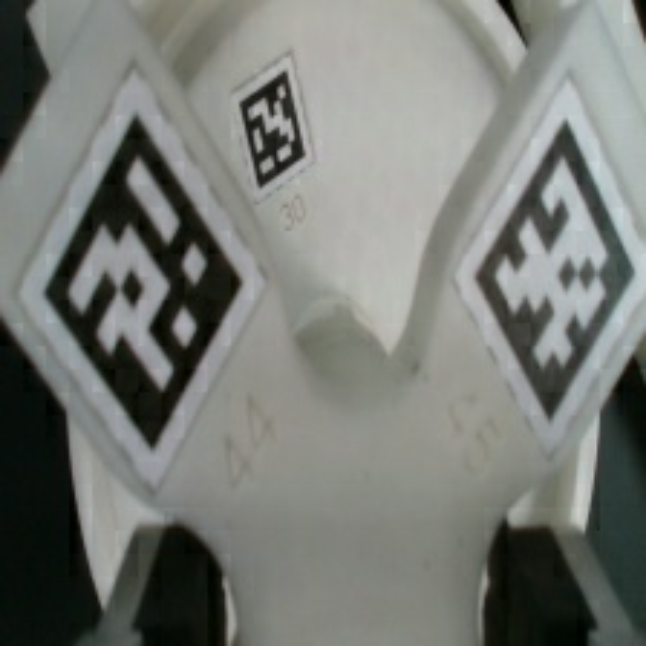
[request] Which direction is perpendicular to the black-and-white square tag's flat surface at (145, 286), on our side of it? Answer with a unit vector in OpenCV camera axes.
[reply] [0.11, 0.17, -0.98]
